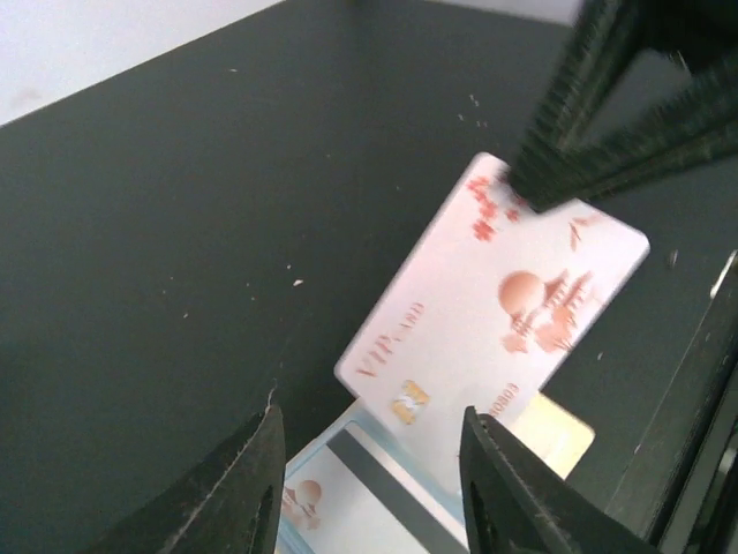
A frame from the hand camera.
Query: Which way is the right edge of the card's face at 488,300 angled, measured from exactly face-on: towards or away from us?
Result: towards
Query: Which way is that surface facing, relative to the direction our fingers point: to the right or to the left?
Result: left
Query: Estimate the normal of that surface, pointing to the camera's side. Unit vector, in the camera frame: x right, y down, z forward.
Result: x=-0.51, y=-0.13, z=-0.85
